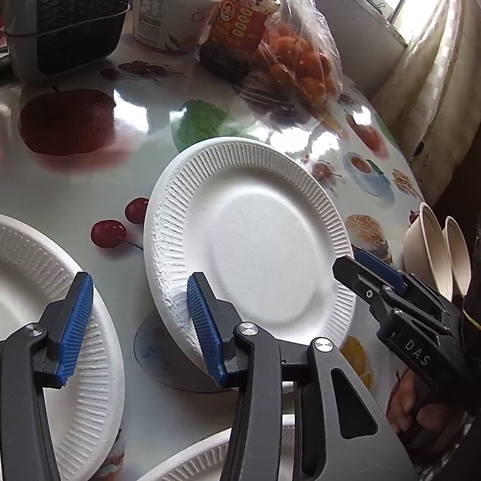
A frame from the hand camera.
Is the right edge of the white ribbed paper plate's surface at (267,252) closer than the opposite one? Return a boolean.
False
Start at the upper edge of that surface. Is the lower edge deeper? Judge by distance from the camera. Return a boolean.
False
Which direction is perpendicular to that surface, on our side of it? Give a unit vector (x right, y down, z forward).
[0.53, -0.36, -0.77]
